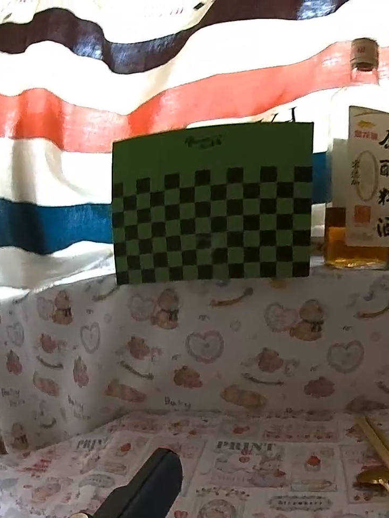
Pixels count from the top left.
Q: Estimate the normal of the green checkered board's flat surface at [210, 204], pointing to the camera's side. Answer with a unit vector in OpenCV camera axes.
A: [-0.25, 0.16, -0.95]
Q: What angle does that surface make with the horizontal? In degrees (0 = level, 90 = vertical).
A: 86 degrees.
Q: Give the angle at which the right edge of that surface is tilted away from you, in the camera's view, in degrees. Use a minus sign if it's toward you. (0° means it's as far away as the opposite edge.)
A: -12
